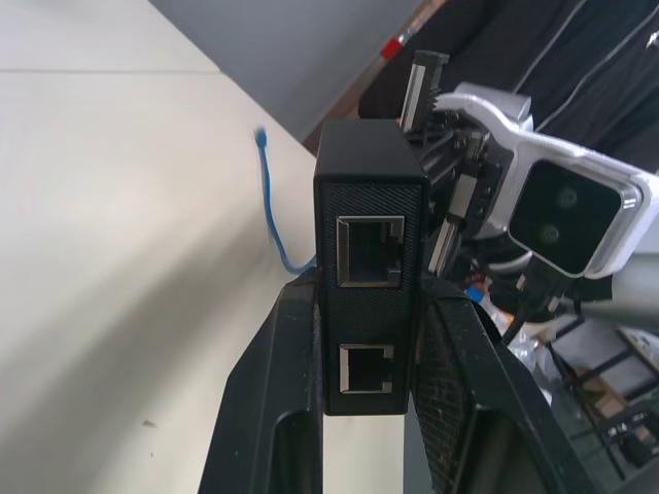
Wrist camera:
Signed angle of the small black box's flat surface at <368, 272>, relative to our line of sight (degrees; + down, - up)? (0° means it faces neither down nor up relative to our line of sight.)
18

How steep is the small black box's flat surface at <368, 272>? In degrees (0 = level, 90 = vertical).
79 deg

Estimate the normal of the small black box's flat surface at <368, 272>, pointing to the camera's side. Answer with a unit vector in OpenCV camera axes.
[-0.08, 0.25, -0.96]

